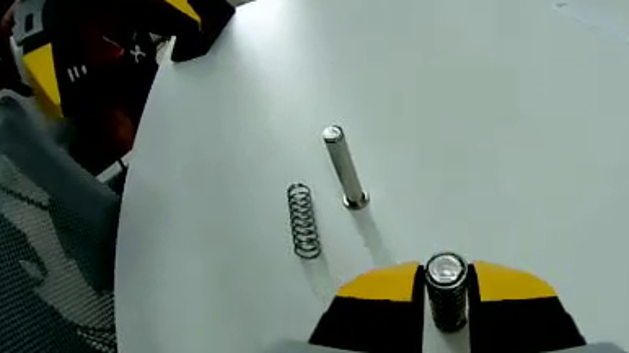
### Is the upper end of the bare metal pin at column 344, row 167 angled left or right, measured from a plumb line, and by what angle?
1° right

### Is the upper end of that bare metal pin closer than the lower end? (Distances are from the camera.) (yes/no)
yes

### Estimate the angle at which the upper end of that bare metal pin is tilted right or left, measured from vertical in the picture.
19° left

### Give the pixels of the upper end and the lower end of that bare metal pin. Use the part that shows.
column 330, row 125 and column 359, row 210

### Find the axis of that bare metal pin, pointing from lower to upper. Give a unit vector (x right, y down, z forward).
[-0.29, -0.67, -0.68]

